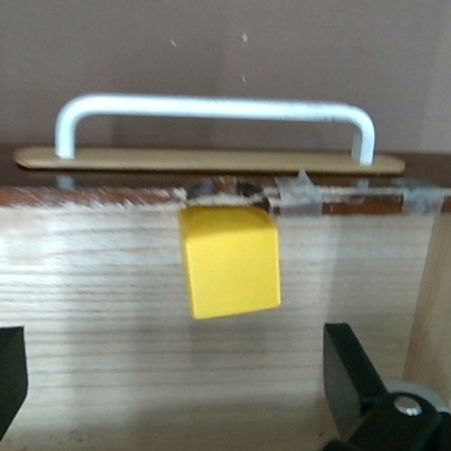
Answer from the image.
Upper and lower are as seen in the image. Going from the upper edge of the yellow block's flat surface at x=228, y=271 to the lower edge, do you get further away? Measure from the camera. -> yes
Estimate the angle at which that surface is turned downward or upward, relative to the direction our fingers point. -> down by 11°
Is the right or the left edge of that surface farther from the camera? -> right
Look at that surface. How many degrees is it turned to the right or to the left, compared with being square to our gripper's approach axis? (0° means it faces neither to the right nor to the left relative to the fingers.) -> right by 8°
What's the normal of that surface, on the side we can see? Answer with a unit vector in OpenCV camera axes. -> (0.17, 0.44, -0.88)
